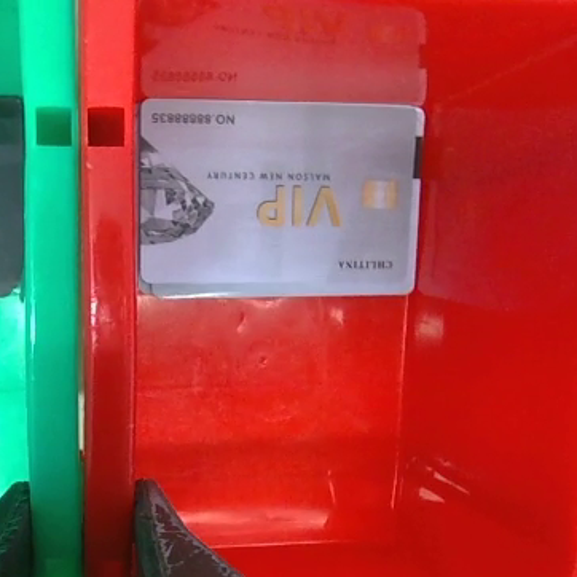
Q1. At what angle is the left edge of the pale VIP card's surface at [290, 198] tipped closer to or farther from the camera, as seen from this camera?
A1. 20 deg closer

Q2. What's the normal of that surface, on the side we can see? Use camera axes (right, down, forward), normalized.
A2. x=0.34, y=0.03, z=-0.94

